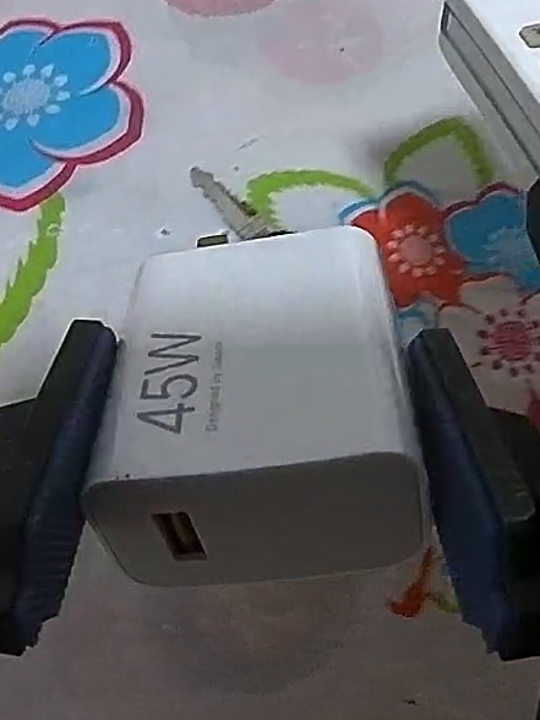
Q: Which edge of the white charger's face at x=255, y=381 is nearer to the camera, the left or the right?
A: Right
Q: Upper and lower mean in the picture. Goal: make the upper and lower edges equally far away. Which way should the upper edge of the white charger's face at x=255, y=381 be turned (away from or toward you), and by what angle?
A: Turn it 42° toward me
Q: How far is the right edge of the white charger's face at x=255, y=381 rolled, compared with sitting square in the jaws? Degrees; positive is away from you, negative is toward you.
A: -11
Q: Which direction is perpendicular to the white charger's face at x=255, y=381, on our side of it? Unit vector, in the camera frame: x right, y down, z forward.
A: x=-0.17, y=-0.68, z=-0.71
